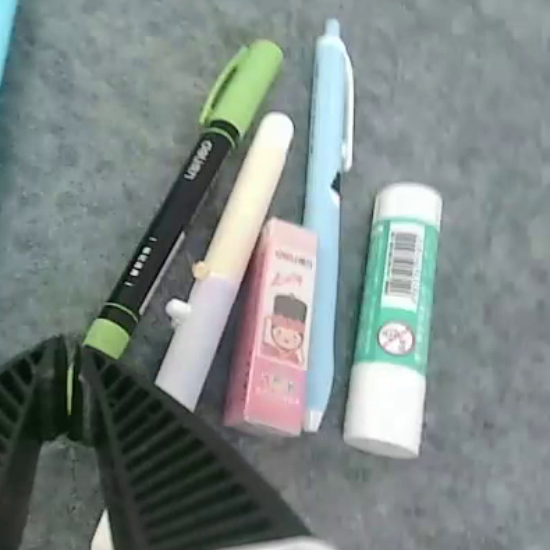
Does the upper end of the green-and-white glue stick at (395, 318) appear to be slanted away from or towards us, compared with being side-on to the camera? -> Away
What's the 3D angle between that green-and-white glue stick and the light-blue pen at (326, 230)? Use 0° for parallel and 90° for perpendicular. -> 7°
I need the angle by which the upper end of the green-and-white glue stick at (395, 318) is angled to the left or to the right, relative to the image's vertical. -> Right by 7°
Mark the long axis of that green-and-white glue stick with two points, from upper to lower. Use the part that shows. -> (411, 183) and (379, 455)
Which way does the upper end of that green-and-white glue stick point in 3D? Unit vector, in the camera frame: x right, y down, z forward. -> (0.17, -0.91, 0.39)
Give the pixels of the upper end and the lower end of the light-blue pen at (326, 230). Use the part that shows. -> (335, 19) and (318, 432)
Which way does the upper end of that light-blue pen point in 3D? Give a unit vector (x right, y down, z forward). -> (0.07, -0.90, 0.43)
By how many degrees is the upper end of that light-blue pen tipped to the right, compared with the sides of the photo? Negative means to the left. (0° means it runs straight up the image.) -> 2
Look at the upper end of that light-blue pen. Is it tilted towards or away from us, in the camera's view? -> Away
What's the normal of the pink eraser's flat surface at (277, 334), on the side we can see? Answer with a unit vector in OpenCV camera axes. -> (0.44, -0.32, -0.84)
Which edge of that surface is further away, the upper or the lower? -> Upper
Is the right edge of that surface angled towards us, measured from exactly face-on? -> No
